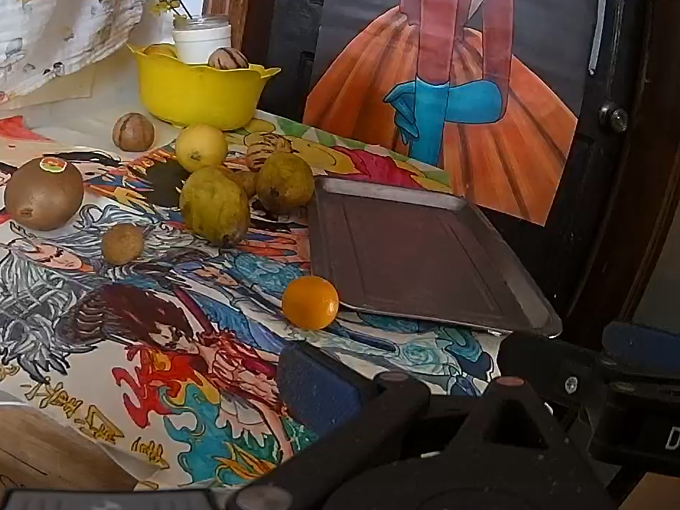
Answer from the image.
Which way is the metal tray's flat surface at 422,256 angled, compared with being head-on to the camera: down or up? up
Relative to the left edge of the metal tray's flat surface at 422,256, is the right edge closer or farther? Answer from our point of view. farther
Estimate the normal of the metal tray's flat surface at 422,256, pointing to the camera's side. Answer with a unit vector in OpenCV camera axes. x=0.23, y=-0.89, z=-0.40
